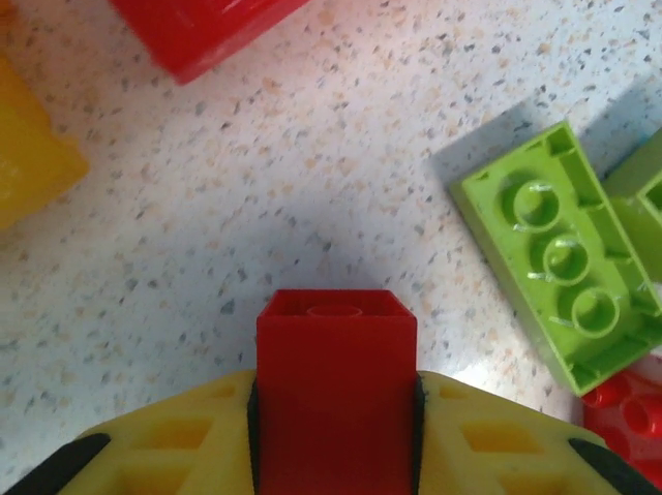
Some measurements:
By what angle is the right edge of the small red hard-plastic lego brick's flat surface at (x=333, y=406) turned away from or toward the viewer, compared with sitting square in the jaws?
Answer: Away by 4 degrees.
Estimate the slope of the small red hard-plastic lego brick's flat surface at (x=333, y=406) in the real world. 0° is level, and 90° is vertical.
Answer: 3 degrees.
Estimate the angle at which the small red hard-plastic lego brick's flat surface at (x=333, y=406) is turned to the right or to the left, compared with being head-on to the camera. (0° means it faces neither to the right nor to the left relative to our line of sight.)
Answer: Right by 3 degrees.
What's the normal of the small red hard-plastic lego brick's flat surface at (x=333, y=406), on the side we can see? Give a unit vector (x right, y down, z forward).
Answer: x=0.04, y=0.00, z=-1.00
